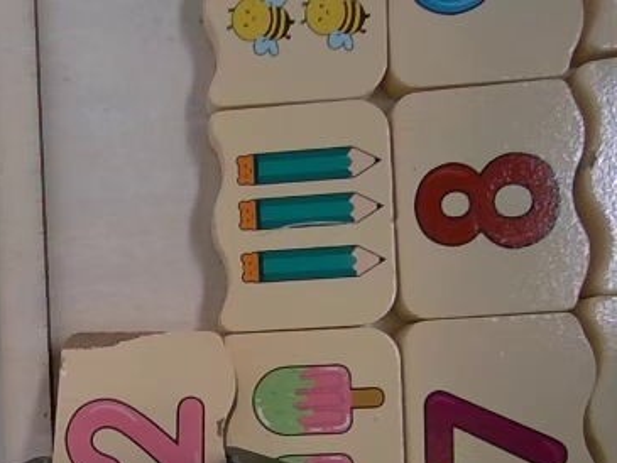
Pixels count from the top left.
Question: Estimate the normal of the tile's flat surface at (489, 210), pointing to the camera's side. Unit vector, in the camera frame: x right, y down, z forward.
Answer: (0.20, -0.21, -0.96)

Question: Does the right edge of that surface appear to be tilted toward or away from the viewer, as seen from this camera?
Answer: away

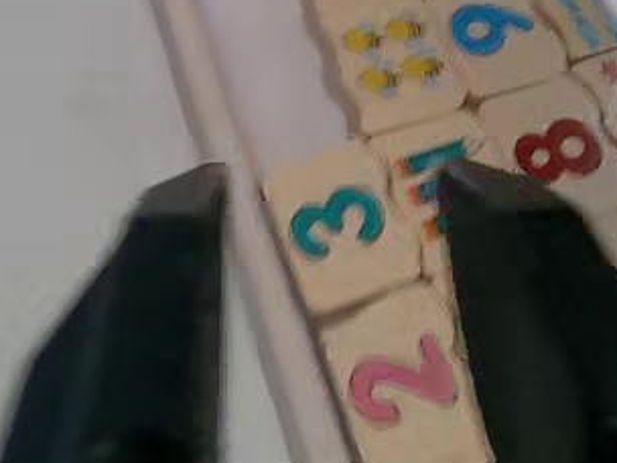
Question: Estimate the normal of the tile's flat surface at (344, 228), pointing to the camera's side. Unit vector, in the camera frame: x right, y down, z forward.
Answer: (0.05, -0.29, -0.95)

